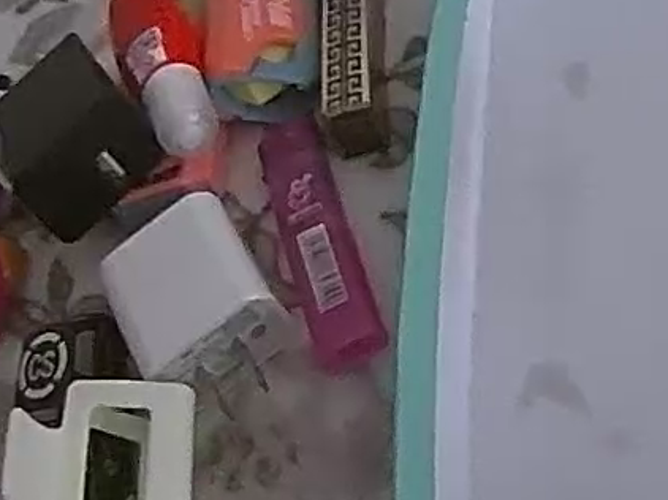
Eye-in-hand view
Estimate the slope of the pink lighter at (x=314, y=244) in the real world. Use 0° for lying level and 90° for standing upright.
1°

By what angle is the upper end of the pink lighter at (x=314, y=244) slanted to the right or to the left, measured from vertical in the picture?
left by 16°

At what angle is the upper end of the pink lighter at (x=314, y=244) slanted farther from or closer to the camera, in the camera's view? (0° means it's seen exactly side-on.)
farther by 38°

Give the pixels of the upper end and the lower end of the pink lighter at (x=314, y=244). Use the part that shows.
(x=281, y=120) and (x=353, y=367)

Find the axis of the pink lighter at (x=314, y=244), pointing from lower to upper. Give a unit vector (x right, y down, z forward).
(-0.24, -0.77, 0.59)

